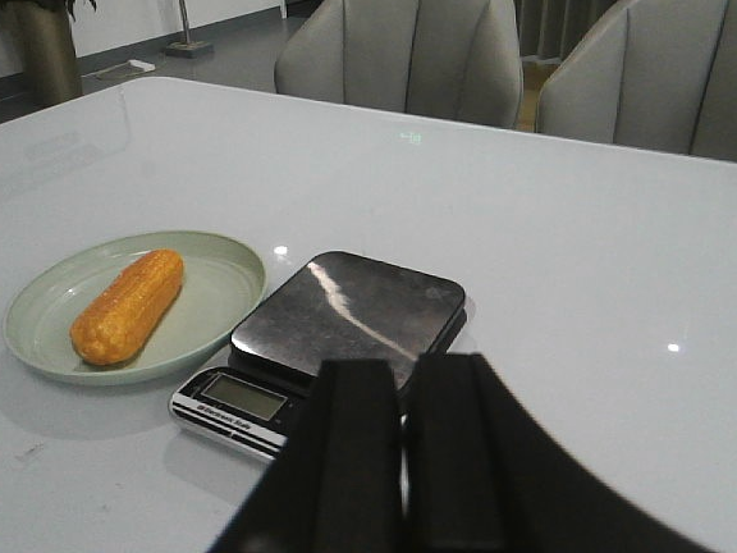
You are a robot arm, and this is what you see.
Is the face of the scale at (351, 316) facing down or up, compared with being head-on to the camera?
Up
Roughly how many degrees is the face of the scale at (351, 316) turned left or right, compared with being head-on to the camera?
3 degrees left
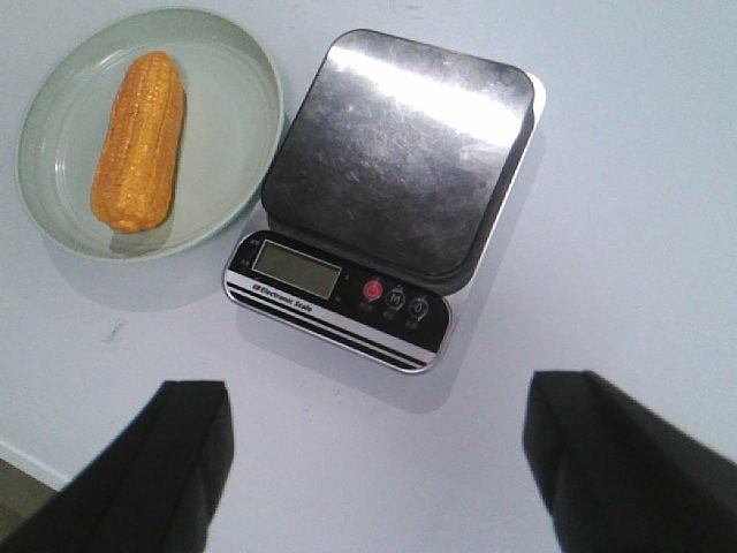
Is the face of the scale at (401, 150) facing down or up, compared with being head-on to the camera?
Up
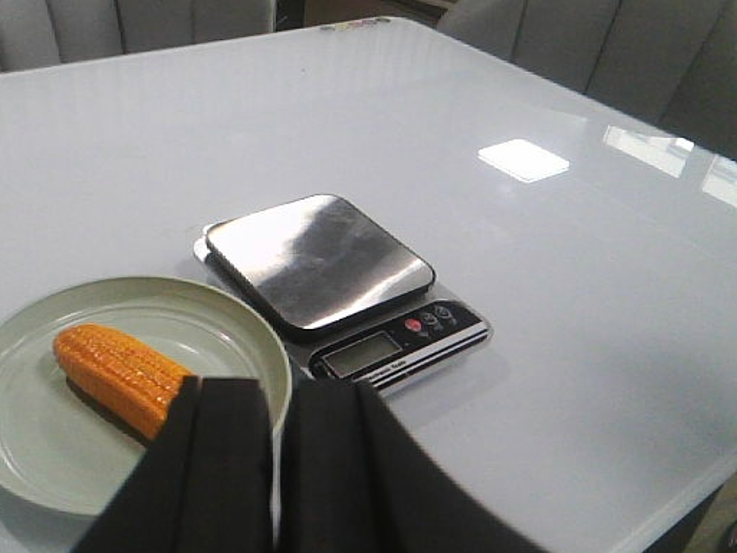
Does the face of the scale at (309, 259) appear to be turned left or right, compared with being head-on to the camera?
Right
